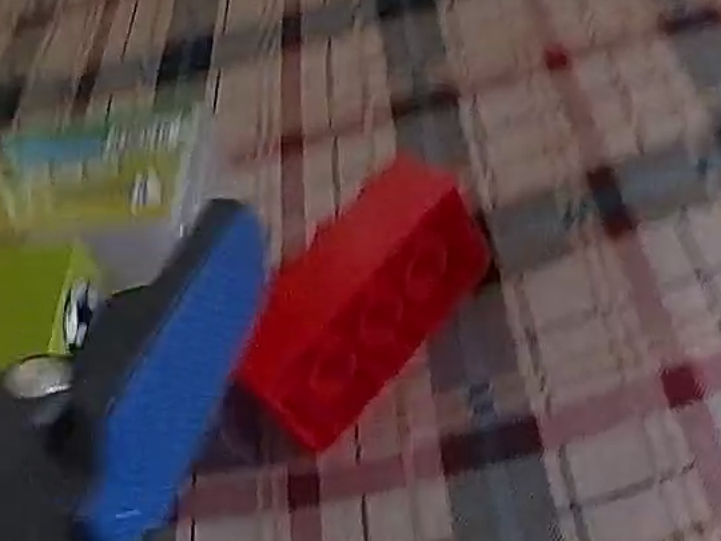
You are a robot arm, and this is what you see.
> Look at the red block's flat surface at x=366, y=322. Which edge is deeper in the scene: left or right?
The right edge
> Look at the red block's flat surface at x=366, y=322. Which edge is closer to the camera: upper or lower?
The upper edge
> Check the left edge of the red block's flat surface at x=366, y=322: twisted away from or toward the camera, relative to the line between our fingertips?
Toward the camera
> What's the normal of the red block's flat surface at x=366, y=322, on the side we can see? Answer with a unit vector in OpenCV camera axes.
[0.62, 0.37, -0.69]
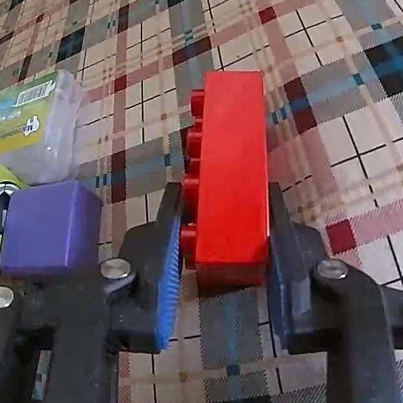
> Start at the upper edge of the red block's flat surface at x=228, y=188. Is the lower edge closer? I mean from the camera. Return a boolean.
True
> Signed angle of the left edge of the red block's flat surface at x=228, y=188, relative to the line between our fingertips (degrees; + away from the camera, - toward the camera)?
0
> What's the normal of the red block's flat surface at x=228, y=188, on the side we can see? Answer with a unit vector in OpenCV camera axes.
[-0.04, -0.38, -0.92]
